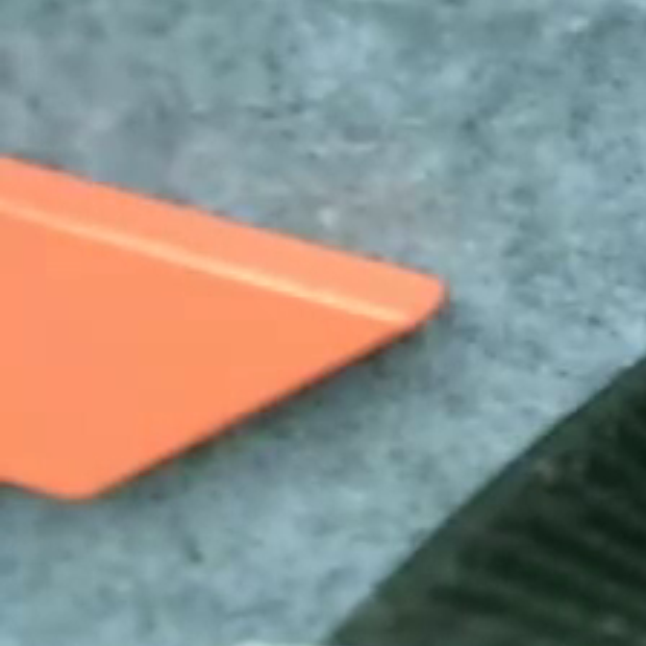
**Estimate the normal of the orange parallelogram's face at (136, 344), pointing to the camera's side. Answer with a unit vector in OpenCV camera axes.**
[-0.39, 0.36, -0.85]

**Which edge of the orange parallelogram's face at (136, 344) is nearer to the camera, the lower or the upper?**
the upper edge

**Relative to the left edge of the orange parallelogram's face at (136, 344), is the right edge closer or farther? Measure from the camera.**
closer

